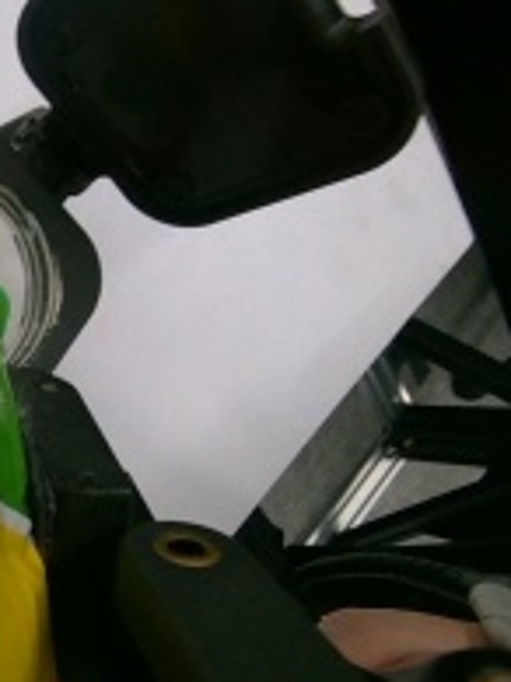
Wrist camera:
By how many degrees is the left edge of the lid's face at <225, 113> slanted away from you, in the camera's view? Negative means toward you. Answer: 22
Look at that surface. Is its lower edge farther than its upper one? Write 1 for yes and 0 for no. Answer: 1
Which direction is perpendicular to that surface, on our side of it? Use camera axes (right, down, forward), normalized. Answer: (-0.33, 0.69, -0.64)
